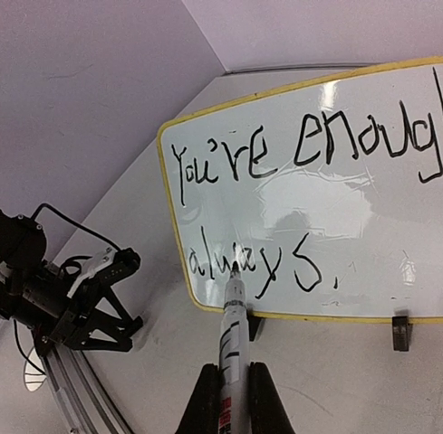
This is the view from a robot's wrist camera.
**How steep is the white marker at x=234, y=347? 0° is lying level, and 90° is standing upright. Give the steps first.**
Ends: lower x=233, y=433; upper x=236, y=261
Axis, upper to lower (right, down, forward): x=-0.05, y=0.46, z=-0.89
Up: x=-0.48, y=-0.60, z=-0.64
Result: 19°

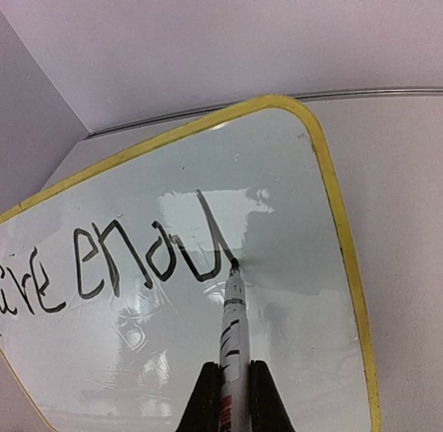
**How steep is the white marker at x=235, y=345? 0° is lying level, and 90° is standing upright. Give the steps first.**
Ends: lower x=234, y=431; upper x=236, y=259
Axis, upper to lower (right, down, forward): x=-0.05, y=0.33, z=-0.94
Up: x=-0.39, y=-0.61, z=-0.69
Result: 28°

